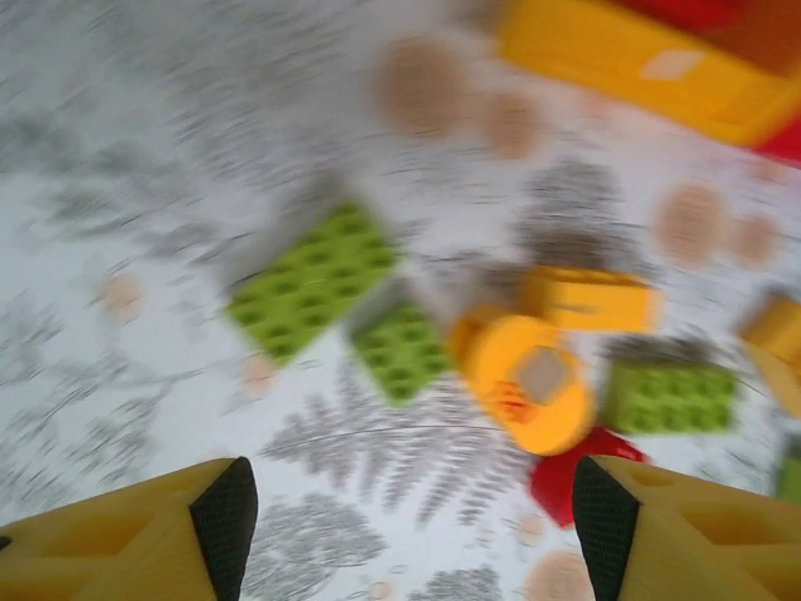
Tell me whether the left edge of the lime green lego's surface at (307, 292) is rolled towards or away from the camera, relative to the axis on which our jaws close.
towards

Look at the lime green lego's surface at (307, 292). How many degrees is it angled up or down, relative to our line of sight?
8 degrees down

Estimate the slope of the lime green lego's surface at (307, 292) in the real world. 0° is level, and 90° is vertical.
1 degree

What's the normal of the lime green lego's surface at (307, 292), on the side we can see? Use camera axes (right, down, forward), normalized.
(0.25, 0.15, -0.96)

